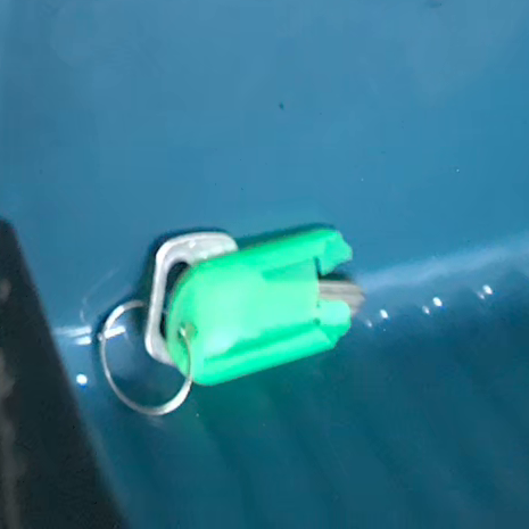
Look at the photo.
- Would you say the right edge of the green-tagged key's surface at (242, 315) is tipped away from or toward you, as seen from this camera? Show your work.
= Normal (right, down, forward): [0.57, 0.46, -0.68]
Result: away from me
